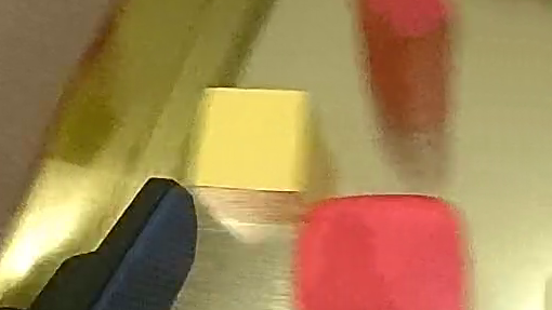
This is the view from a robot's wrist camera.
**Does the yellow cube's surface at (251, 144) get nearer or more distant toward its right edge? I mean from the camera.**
nearer

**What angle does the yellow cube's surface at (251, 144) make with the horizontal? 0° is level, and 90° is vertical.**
8°

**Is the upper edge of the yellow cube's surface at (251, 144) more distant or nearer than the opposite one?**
more distant

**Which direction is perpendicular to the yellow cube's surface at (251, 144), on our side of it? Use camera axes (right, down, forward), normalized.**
x=-0.20, y=-0.27, z=-0.94

